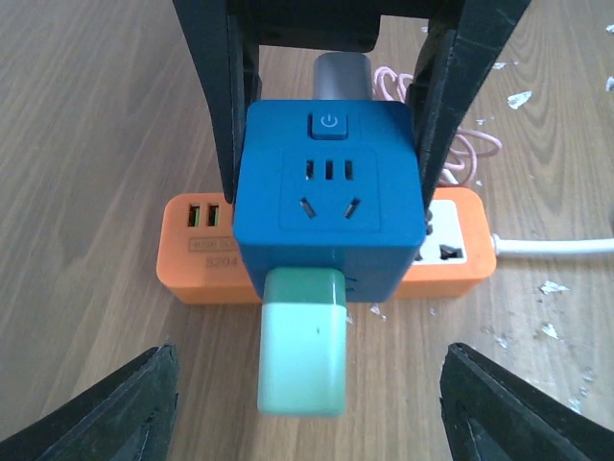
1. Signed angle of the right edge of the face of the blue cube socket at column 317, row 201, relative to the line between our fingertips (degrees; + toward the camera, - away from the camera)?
0
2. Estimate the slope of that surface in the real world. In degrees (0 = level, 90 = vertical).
2°.
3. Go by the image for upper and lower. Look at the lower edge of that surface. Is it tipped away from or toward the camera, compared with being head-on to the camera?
Toward.
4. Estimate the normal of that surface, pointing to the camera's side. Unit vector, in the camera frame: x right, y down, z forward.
x=-0.01, y=-0.46, z=-0.89
